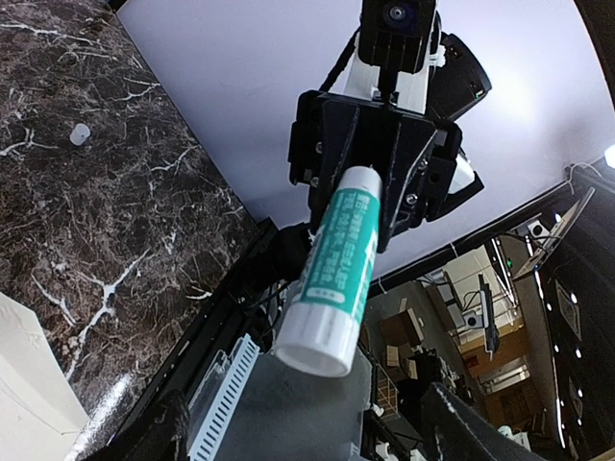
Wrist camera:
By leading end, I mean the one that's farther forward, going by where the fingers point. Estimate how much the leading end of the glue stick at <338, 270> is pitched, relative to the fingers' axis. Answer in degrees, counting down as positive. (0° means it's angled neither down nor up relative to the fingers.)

-29

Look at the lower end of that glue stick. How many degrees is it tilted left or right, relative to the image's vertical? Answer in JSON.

{"direction": "left", "degrees": 14}

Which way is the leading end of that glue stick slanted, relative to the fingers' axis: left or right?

Right

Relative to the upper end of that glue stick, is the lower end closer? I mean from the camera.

Yes

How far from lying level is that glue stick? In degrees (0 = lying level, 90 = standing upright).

21 deg

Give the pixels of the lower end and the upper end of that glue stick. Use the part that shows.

<310, 374> and <362, 166>

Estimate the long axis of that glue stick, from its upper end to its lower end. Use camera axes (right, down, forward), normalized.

(-0.26, 0.77, -0.59)

